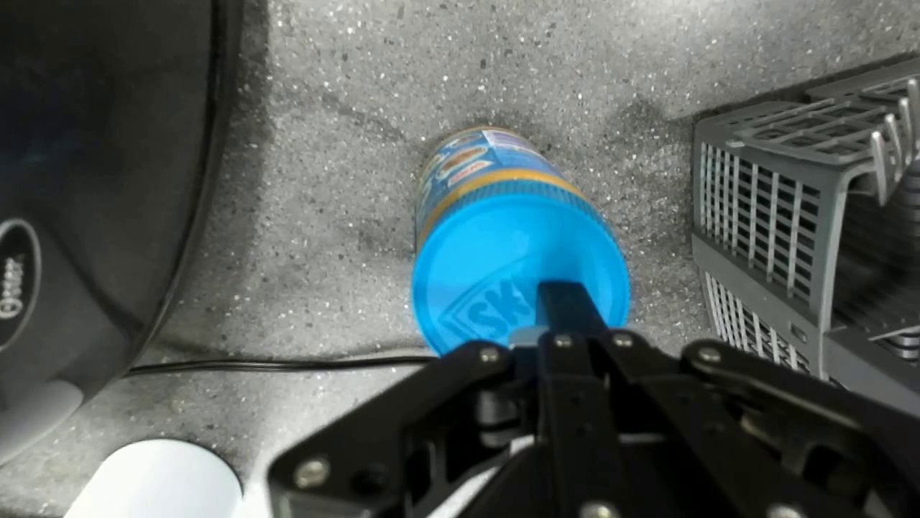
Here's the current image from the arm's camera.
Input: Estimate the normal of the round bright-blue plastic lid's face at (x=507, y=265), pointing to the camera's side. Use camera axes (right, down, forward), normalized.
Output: x=-0.01, y=0.35, z=-0.94
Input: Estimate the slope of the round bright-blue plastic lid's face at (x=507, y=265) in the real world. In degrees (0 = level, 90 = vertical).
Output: 6 deg
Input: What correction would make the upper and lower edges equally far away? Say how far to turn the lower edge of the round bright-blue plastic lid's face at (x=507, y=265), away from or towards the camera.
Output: Turn it towards the camera by 21 deg
